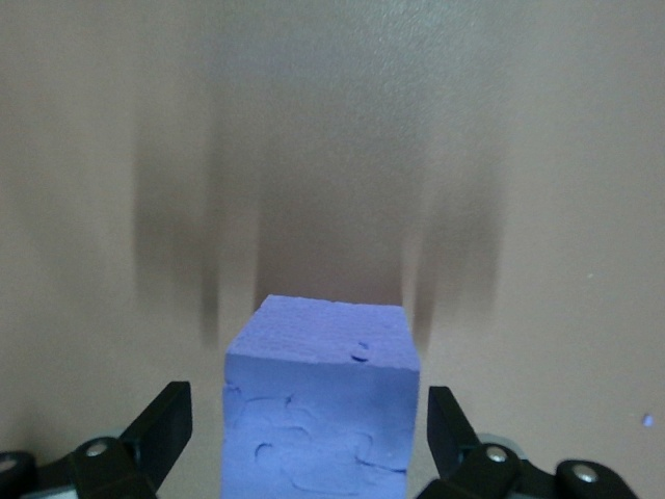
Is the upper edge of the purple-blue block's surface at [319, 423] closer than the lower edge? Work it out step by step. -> Normal (right, down, forward): x=-0.07, y=0.17, z=-0.98
Result: Yes
